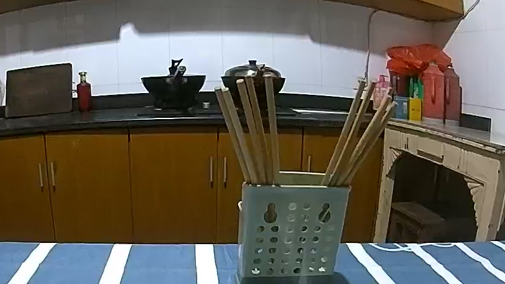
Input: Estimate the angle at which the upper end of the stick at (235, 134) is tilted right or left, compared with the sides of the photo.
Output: left by 17°
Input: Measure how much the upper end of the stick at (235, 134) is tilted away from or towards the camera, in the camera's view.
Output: towards by 31°
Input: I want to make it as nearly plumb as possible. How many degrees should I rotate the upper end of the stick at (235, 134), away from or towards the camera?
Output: turn it away from the camera by 25°
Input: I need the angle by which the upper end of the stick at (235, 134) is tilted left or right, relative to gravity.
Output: left by 17°
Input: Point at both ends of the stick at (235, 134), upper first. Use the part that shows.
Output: (220, 86) and (249, 184)
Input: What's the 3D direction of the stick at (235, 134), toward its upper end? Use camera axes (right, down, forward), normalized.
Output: [-0.21, -0.82, -0.53]
